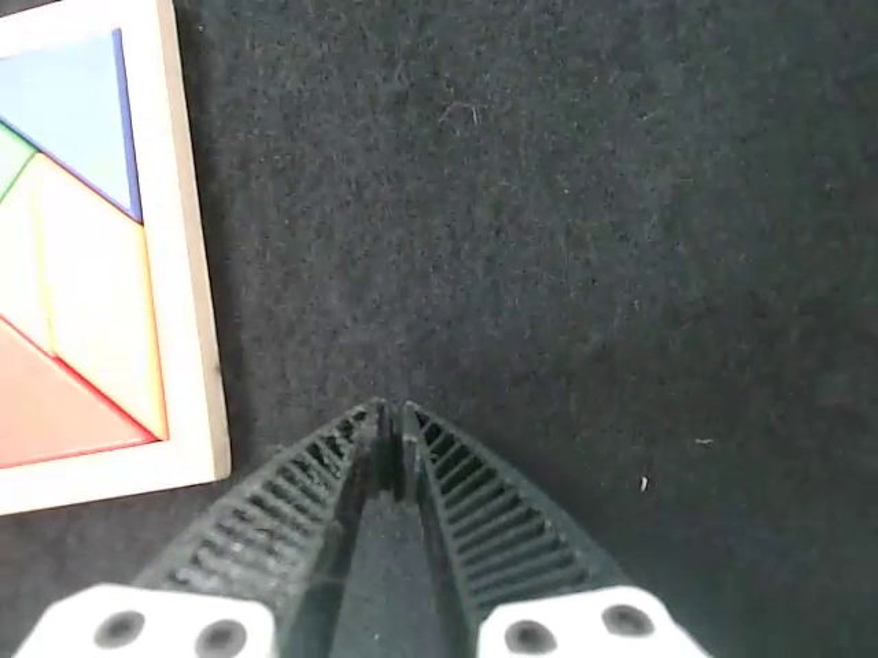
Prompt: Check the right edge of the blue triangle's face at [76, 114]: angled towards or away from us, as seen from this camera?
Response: Towards

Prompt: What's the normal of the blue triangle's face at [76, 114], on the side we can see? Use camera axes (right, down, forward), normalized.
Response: [-0.16, -0.03, -0.99]

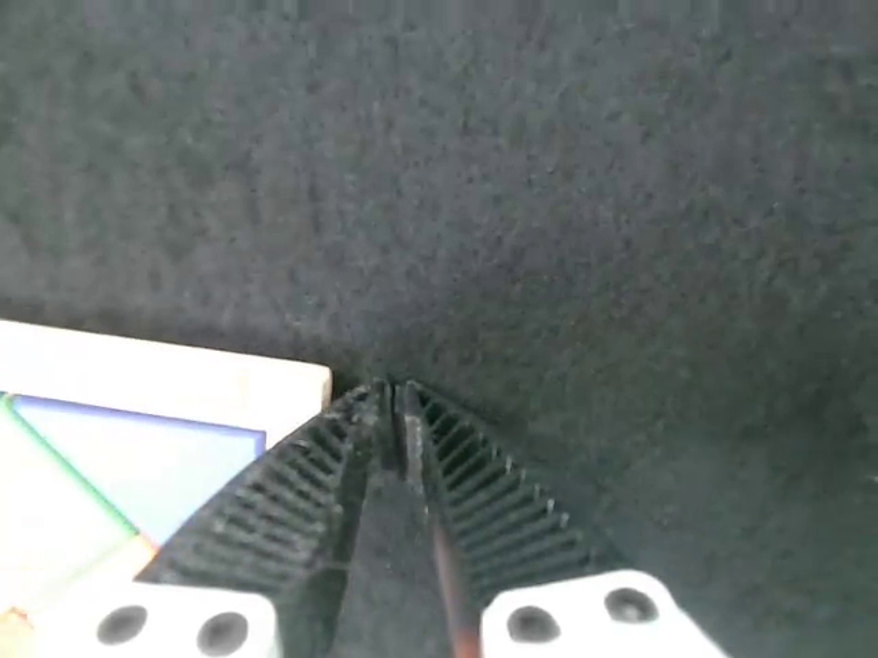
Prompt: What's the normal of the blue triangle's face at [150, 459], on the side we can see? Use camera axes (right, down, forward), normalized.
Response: [-0.05, 0.27, -0.96]

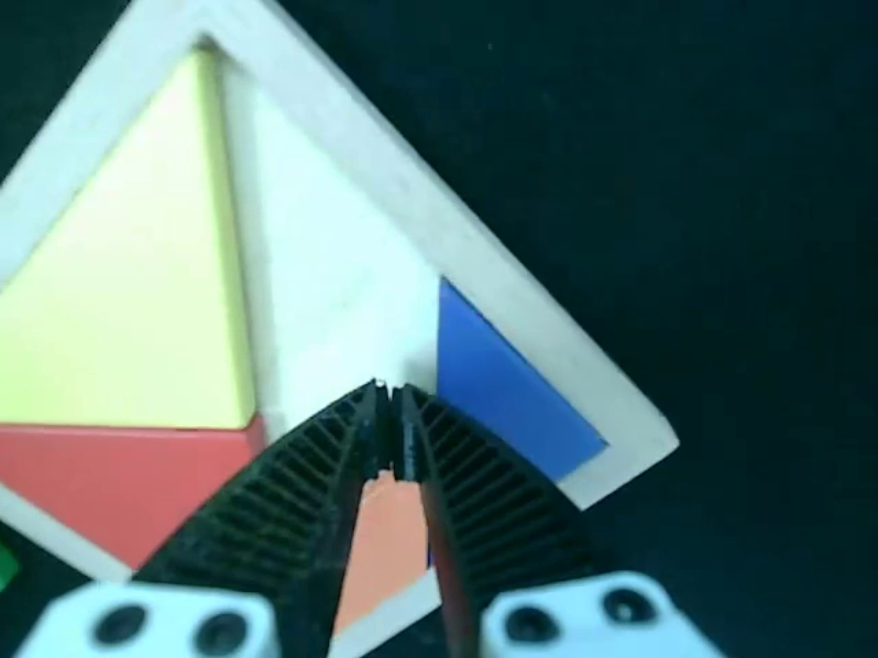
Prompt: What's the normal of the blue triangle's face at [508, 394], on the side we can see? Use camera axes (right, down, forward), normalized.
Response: [-0.07, 0.42, -0.90]

